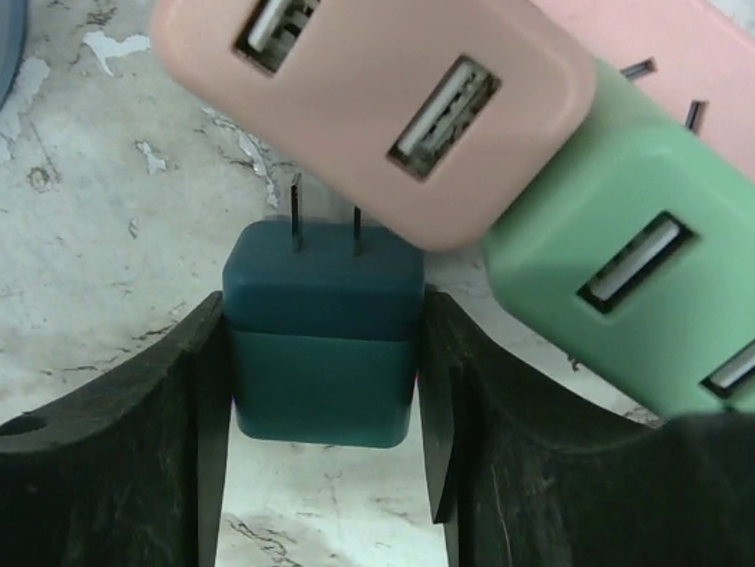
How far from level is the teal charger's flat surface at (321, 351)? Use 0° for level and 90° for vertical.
4°.
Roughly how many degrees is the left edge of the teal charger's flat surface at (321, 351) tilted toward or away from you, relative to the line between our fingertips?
3° away.
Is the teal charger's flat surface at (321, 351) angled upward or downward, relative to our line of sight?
Down.
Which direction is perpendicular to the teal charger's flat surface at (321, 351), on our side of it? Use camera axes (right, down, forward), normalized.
[-0.02, 0.51, -0.86]
